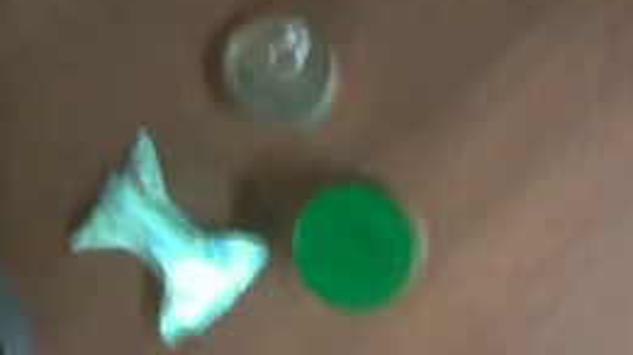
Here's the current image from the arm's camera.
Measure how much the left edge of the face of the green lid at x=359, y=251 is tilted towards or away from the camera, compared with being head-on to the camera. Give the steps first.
Normal (right, down, forward): [-0.24, -0.02, -0.97]
Result: Away by 11 deg.

